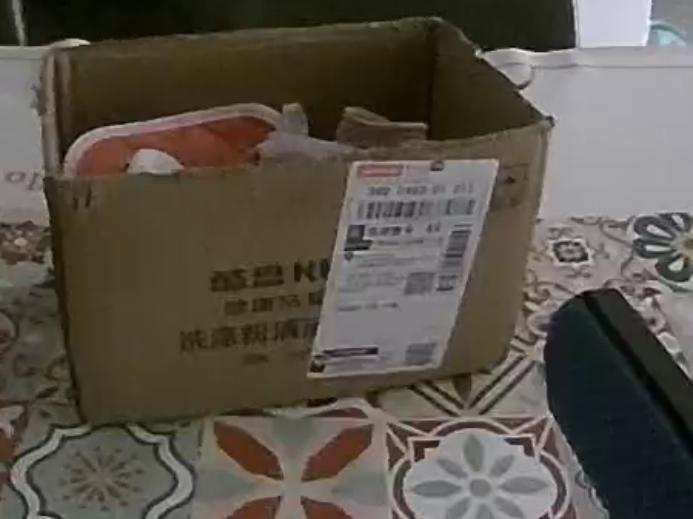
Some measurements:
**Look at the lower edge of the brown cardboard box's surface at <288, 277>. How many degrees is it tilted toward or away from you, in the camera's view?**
38° away

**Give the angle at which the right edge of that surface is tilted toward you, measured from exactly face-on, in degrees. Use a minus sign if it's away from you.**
-16

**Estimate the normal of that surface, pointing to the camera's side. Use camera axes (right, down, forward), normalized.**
[0.28, 0.58, -0.77]

